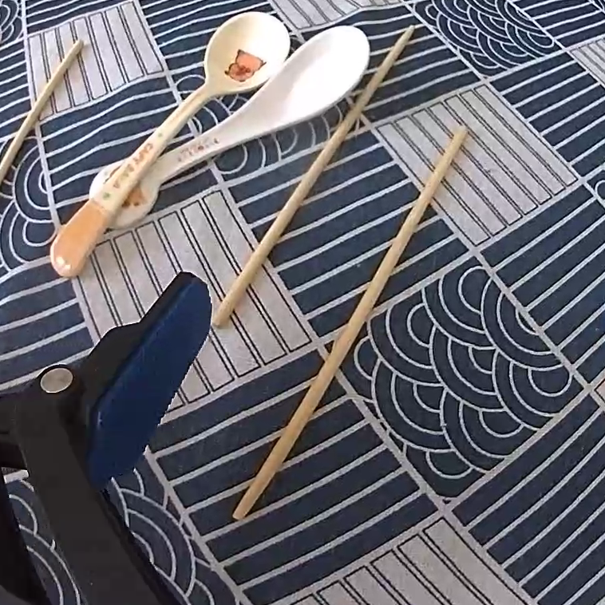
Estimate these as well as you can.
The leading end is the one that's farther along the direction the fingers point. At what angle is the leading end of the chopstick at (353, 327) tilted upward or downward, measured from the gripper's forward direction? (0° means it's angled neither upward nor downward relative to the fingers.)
Upward by 31 deg.

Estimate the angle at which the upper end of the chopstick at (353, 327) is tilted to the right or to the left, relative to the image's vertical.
To the right by 30 deg.

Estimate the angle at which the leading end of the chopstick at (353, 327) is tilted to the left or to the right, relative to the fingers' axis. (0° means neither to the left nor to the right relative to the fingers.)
To the right by 28 deg.

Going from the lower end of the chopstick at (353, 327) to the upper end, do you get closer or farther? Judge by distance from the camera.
Farther.

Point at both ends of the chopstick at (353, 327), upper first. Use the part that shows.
(463, 125) and (238, 520)

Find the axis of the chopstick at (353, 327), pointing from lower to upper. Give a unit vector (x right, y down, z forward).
(0.51, -0.81, 0.29)

